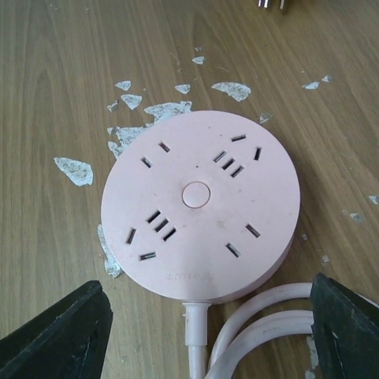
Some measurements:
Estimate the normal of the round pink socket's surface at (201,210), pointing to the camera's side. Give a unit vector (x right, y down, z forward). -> x=-0.21, y=-0.39, z=-0.90
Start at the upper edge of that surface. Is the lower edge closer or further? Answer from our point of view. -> closer
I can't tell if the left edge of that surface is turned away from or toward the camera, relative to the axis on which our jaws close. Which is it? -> away from the camera
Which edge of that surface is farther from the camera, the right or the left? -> the left edge
